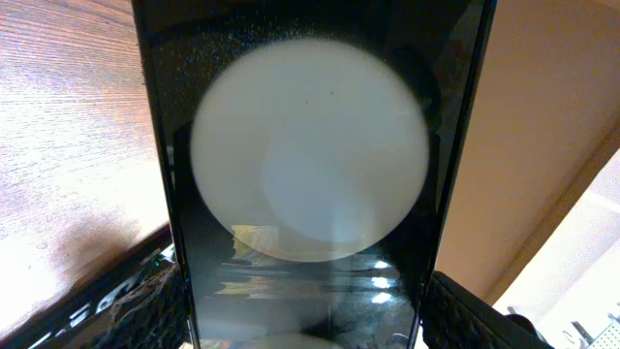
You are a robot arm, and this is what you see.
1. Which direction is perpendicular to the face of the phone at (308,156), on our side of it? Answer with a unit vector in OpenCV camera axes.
(-0.01, 0.38, -0.92)
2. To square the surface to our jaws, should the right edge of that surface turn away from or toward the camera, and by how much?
0°
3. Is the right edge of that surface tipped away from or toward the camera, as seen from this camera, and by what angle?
Toward by 1°
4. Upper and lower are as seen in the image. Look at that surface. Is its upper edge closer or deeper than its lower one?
Closer
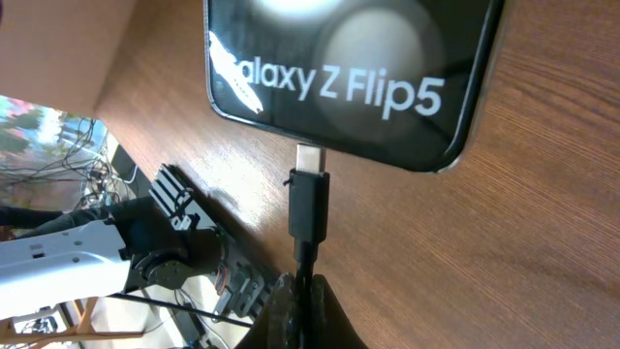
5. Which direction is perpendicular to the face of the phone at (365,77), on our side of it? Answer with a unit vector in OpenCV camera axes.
(-0.48, 0.21, -0.85)
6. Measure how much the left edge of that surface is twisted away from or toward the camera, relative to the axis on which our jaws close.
Away by 29°
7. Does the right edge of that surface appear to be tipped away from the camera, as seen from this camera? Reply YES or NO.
NO
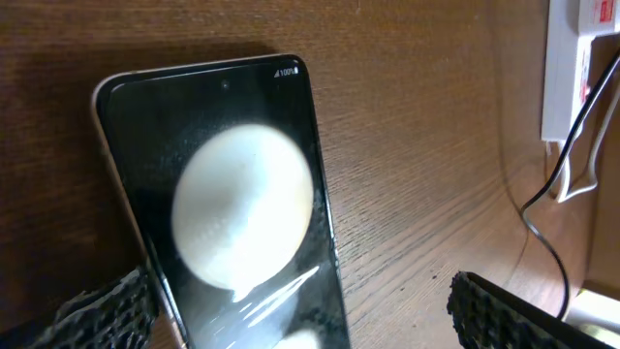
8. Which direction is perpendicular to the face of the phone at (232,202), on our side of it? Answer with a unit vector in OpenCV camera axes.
(0.63, 0.12, -0.77)
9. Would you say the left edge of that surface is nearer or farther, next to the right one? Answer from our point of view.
Nearer
